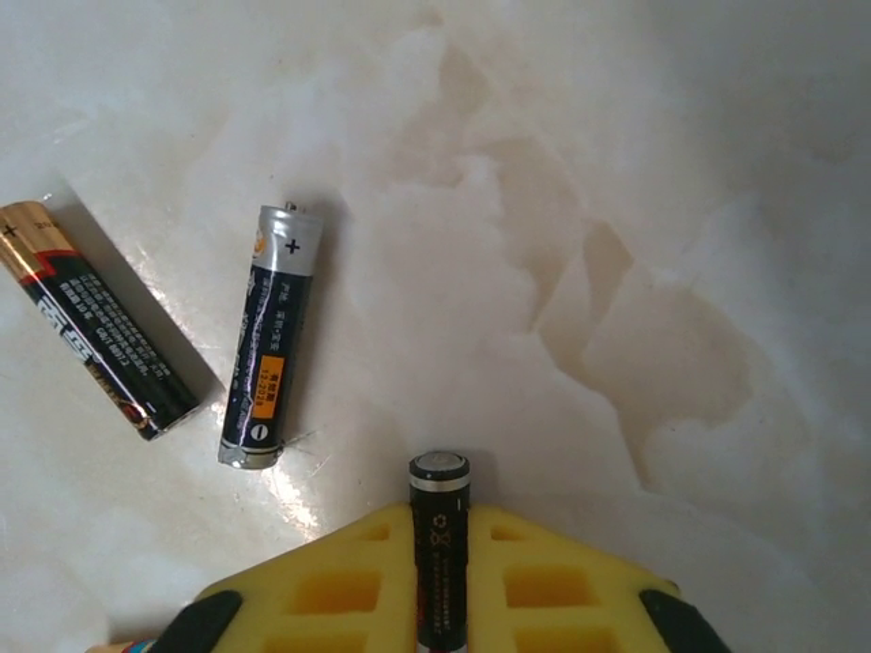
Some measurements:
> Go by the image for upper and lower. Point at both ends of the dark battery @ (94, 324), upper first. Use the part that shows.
(0, 208) and (174, 423)
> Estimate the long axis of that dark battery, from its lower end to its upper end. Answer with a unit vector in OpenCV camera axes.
(-0.60, -0.80, -0.08)
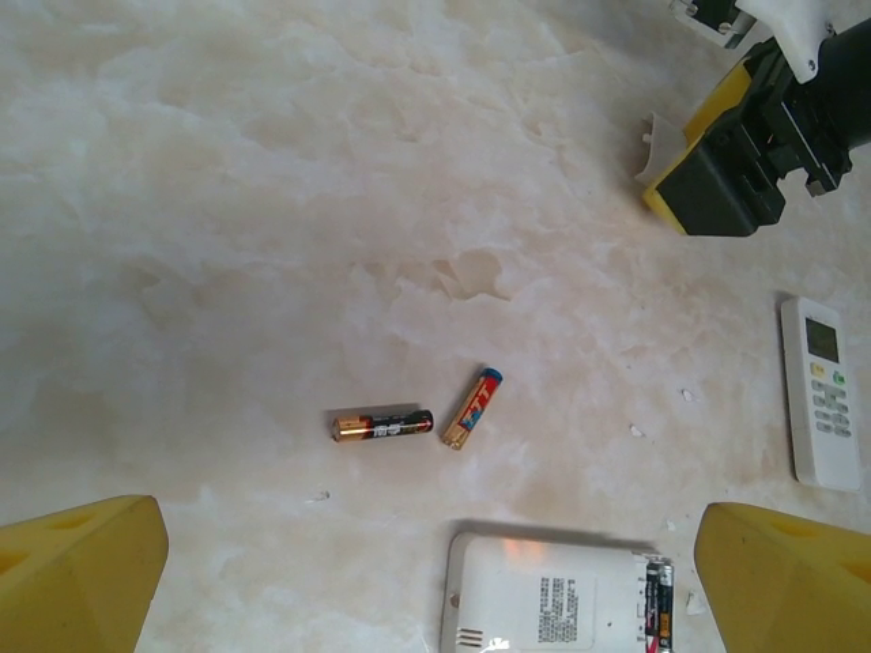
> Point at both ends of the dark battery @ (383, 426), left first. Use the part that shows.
(332, 430) and (433, 421)
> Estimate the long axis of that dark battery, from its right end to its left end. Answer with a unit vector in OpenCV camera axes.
(-0.89, 0.00, -0.45)
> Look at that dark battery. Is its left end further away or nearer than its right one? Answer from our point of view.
Nearer.
